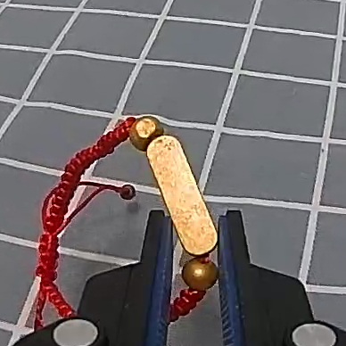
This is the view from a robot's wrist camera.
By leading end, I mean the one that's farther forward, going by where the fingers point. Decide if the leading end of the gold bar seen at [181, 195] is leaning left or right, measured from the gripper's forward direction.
Left.
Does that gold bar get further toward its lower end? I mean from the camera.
No.
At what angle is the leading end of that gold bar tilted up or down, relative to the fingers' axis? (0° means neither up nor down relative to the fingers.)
36° up.
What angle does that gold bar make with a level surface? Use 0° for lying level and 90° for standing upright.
3°.
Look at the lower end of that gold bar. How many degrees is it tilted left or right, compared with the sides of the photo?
22° right.
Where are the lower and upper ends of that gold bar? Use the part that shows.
[206, 254] and [158, 136]
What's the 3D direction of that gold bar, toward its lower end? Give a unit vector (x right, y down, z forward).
[0.32, 0.81, -0.50]
